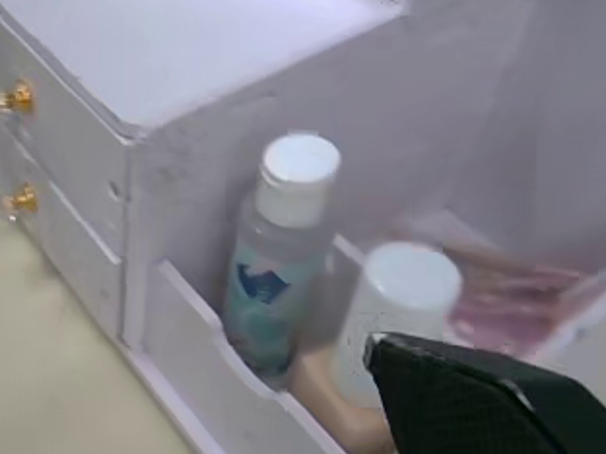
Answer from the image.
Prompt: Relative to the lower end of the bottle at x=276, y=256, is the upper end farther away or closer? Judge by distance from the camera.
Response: Closer

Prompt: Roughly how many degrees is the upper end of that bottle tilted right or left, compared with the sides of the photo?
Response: 12° right

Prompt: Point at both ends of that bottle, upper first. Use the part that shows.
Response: x=303, y=133 and x=251, y=375

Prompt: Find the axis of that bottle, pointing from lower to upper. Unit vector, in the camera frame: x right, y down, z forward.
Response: x=0.17, y=-0.80, z=-0.58

